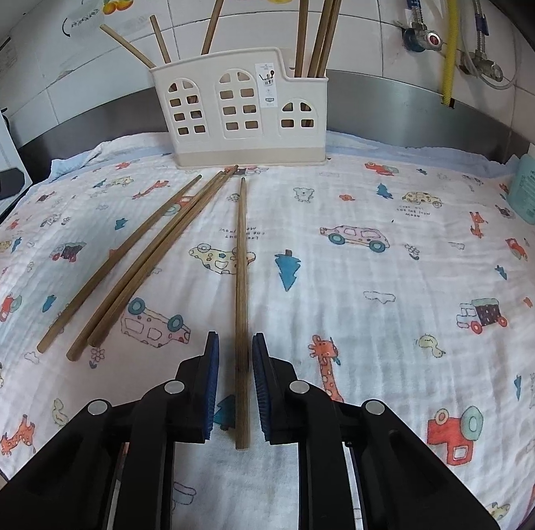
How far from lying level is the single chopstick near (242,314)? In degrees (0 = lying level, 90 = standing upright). 1 deg
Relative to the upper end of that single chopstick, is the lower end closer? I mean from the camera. yes
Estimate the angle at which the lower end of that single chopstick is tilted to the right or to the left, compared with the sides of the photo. 0 deg
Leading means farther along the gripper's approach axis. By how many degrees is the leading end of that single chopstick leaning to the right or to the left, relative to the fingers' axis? right by 1 deg
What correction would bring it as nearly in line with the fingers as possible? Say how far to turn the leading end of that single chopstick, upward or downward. turn it down by 36 deg
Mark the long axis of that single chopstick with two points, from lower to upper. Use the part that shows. (241,449) and (240,177)
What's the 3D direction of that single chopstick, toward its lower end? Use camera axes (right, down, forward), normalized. x=0.07, y=0.74, z=-0.67
